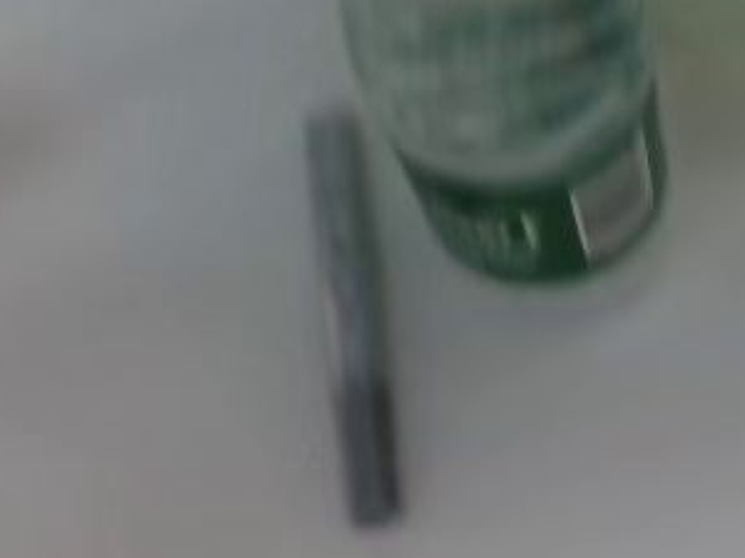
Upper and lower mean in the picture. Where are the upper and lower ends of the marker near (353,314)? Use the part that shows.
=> (330,109) and (376,527)
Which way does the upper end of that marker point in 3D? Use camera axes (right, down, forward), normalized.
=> x=-0.12, y=-0.91, z=0.39
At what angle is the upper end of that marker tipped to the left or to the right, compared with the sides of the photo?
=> left by 6 deg
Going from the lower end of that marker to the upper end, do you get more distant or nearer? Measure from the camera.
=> more distant
